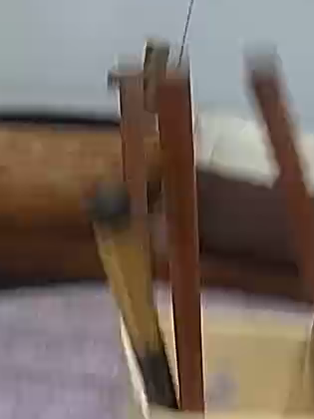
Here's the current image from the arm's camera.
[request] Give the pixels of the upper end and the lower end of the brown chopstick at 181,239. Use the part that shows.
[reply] 172,68 and 193,412
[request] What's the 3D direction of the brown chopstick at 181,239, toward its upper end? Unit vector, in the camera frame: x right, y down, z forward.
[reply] x=-0.08, y=-0.92, z=-0.37
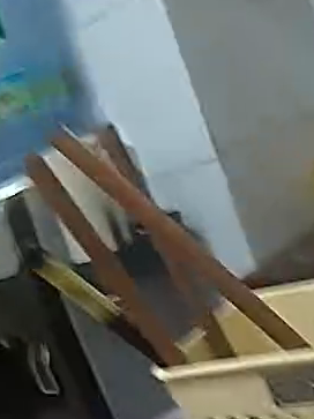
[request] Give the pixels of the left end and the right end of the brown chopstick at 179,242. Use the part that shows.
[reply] 56,134 and 303,353
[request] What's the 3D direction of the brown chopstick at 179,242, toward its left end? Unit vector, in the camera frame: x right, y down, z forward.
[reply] x=-0.73, y=-0.66, z=0.17
